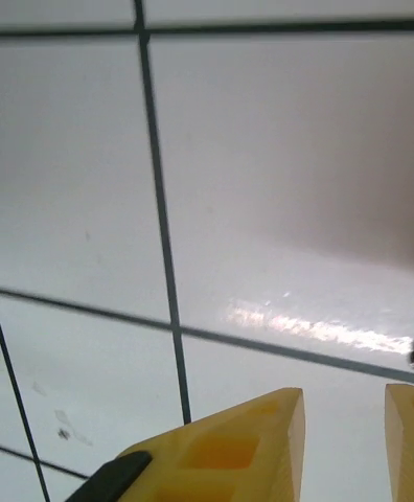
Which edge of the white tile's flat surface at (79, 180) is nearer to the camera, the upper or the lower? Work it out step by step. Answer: Normal (right, down, forward): [-0.55, 0.31, -0.77]
Result: Upper.
